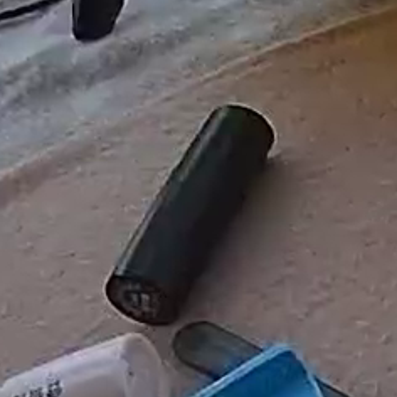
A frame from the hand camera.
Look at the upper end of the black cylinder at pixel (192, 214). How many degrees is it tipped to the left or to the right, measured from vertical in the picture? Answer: 28° right
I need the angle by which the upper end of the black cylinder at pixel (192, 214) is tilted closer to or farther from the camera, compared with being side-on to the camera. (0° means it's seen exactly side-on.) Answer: 35° farther
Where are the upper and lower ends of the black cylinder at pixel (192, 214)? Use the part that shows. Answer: (252, 108) and (137, 324)
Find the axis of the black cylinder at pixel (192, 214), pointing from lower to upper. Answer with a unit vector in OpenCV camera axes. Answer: (0.37, -0.73, 0.58)
